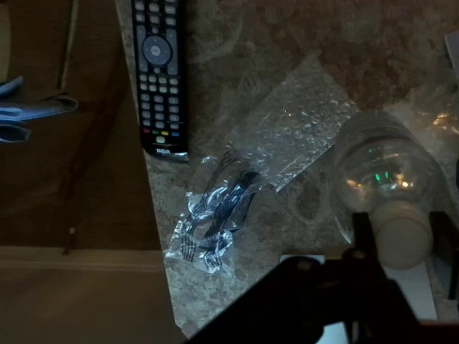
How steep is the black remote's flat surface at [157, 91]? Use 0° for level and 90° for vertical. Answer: 2 degrees
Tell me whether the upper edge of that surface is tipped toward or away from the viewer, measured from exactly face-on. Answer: toward the viewer
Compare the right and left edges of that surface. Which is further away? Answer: the left edge
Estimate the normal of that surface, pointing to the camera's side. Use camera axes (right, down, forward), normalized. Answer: [-0.33, 0.34, -0.88]
